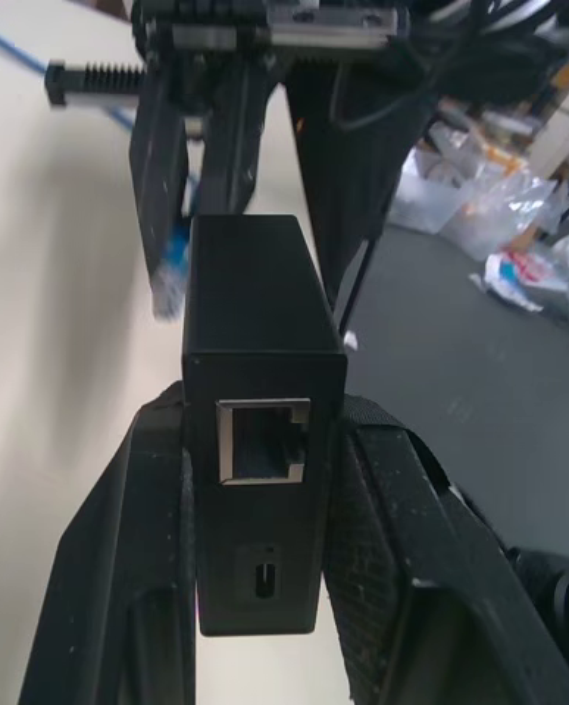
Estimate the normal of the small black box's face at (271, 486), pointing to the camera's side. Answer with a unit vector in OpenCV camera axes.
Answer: (0.09, 0.36, -0.93)
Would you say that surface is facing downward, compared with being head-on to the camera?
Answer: Yes.
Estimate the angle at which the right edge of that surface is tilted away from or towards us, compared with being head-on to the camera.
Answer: 4° away.
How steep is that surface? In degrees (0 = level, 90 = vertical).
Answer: 70°.
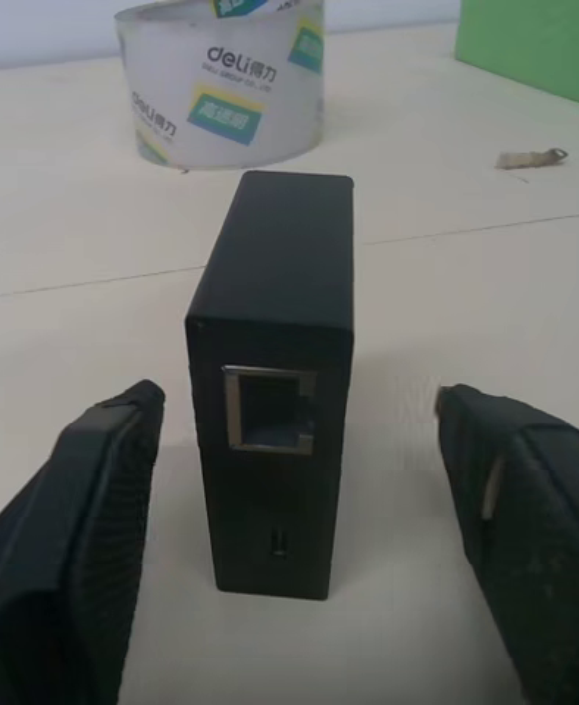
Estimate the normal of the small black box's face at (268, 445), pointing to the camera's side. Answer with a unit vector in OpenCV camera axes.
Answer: (-0.08, 0.50, -0.86)
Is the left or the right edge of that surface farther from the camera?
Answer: Left.
